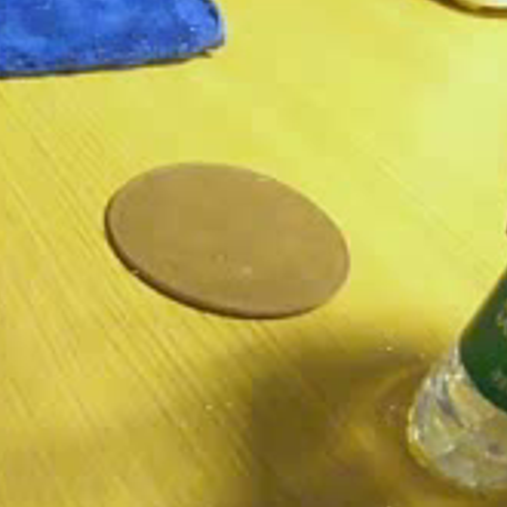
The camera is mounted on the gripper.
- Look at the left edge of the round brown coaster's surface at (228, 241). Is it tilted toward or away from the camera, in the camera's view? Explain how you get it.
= Normal (right, down, forward): (0.33, -0.75, -0.57)
Result: toward
